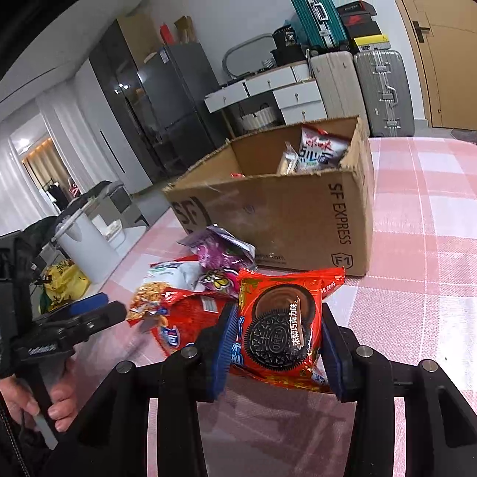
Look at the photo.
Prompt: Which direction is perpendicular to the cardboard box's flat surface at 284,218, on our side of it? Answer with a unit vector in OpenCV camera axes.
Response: x=-0.50, y=0.66, z=-0.56

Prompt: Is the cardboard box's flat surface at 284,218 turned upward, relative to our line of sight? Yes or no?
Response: No.

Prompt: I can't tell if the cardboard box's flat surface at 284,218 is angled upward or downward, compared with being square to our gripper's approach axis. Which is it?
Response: Down.

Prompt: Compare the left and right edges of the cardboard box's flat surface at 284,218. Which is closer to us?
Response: Right.

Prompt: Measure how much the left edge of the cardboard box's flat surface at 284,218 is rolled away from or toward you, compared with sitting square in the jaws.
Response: 24 degrees away.

